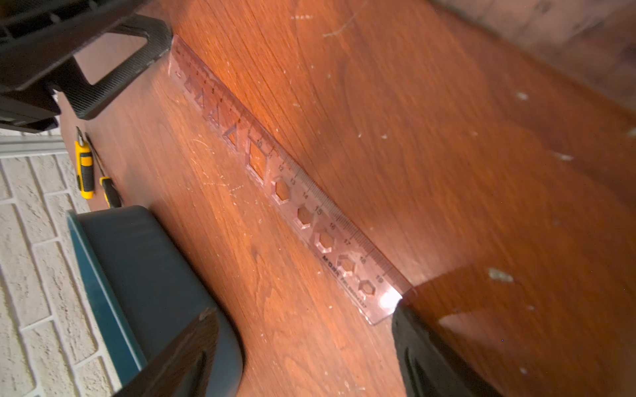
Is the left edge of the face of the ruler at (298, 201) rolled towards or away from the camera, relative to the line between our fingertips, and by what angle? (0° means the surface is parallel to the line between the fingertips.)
Away from the camera by 36 deg
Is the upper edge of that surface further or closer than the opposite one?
Closer
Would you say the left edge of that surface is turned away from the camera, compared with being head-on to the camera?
Yes
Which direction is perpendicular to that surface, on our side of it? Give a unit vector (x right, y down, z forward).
(-0.57, 0.22, -0.79)
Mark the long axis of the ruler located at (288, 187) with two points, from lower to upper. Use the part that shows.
(395, 310) and (164, 45)
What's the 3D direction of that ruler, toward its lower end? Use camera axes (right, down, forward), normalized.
(0.67, 0.68, -0.30)
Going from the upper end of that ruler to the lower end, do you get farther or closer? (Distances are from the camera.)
Closer
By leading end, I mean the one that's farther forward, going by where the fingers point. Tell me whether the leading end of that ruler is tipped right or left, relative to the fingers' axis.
Left
